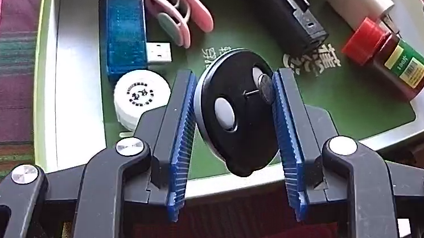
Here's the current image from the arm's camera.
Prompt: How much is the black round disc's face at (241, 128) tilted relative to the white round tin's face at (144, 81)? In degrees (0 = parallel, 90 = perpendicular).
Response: 30 degrees.

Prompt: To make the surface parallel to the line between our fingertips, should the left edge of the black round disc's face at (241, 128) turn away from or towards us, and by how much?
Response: Turn it 25 degrees away from us.

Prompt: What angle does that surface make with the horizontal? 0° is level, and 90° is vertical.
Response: 29 degrees.

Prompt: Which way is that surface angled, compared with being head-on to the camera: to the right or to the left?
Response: Right.

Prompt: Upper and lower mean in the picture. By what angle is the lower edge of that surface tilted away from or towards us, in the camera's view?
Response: 7 degrees away.

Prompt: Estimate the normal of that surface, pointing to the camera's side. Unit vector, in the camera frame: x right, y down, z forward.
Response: [0.38, 0.10, -0.92]

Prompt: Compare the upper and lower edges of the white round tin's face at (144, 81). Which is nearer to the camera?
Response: Lower.

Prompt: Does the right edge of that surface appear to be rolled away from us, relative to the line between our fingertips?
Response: Yes.

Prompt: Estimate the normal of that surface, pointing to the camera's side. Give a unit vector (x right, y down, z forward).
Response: [0.16, -0.37, -0.91]

